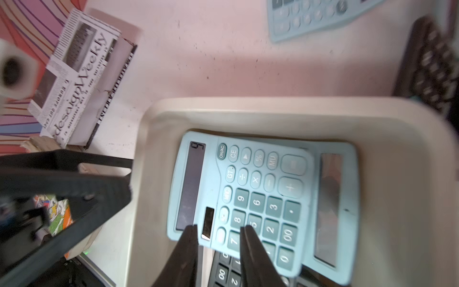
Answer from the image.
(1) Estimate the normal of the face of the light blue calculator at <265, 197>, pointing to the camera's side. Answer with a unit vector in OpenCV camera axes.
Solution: (-0.22, -0.10, -0.97)
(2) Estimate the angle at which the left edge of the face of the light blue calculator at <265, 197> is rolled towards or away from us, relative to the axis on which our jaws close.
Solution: Away by 15°
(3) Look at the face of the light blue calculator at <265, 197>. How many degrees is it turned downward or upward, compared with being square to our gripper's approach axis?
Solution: Up by 32°
